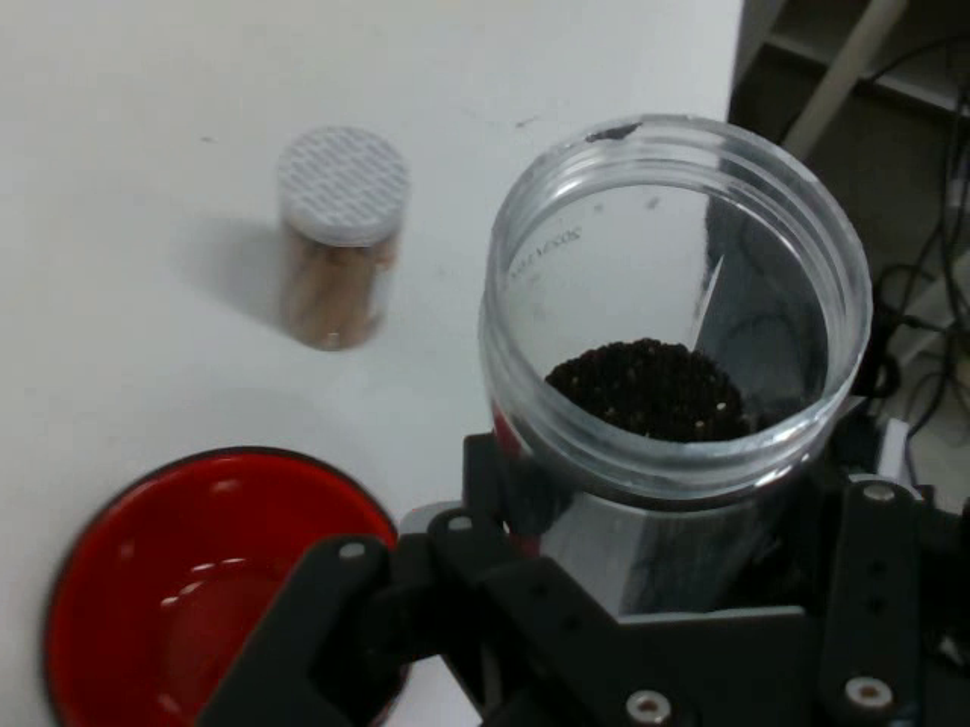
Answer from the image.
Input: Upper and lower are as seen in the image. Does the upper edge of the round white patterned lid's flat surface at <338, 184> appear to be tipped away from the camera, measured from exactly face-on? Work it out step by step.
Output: Normal (right, down, forward): (0.19, -0.47, -0.86)
Result: Yes
